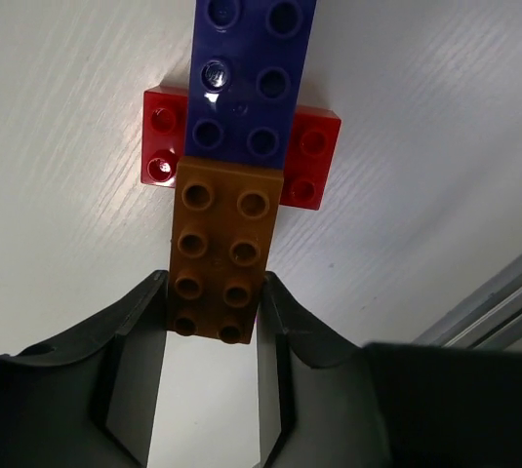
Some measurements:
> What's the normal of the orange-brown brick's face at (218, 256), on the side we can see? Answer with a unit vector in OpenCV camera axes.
(0.00, 0.40, -0.92)
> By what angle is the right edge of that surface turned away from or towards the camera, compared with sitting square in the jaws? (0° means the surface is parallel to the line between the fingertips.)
Towards by 5 deg.
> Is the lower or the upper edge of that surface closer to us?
Upper.
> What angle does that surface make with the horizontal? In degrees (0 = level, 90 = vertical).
4 deg.
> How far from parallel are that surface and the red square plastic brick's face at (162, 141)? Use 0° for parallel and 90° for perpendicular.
6 deg.
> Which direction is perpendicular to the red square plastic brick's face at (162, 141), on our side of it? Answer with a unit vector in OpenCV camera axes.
(-0.06, 0.47, -0.88)
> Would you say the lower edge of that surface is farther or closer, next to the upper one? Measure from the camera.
Farther.
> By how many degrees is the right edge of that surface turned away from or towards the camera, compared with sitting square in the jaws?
Towards by 8 deg.
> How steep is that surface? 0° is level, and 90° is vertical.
5 deg.
